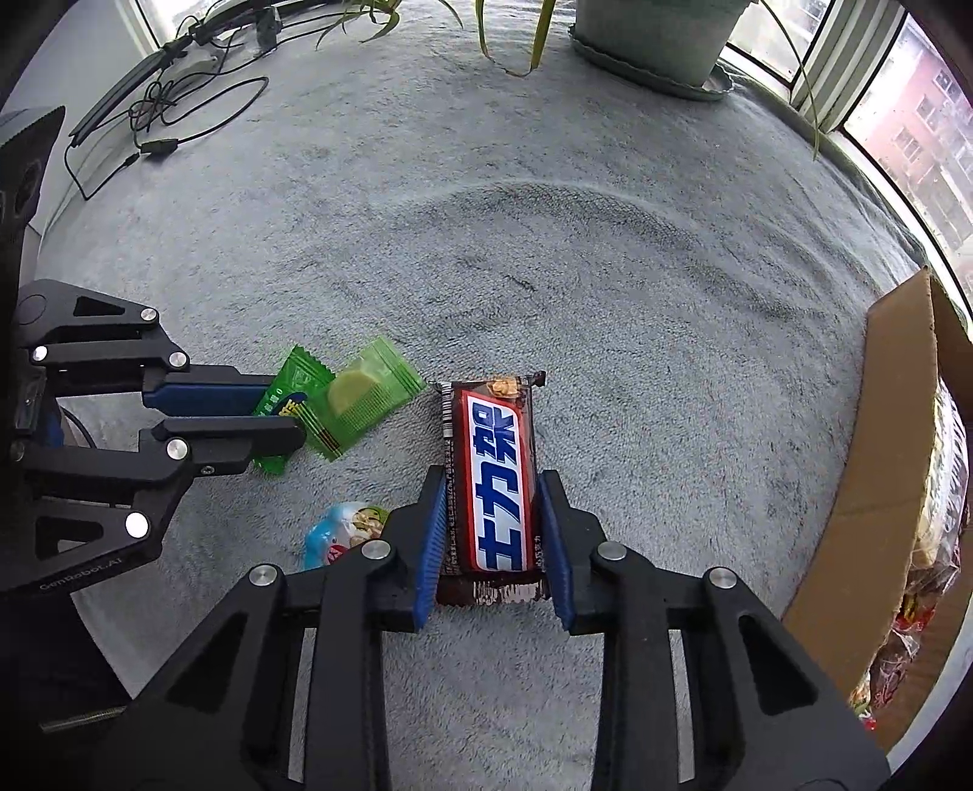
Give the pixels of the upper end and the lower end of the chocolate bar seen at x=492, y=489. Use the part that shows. x=489, y=373 and x=495, y=604
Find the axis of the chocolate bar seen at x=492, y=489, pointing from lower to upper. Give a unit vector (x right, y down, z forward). [-0.02, -0.95, 0.31]
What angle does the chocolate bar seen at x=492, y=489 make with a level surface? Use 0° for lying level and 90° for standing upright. 3 degrees
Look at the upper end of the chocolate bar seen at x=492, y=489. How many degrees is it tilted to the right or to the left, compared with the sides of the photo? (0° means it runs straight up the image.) left by 2 degrees
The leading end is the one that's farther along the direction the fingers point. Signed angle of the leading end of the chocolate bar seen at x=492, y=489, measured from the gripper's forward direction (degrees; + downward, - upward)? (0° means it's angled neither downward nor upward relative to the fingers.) -56
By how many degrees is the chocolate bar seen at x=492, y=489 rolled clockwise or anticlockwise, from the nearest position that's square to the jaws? anticlockwise by 2 degrees
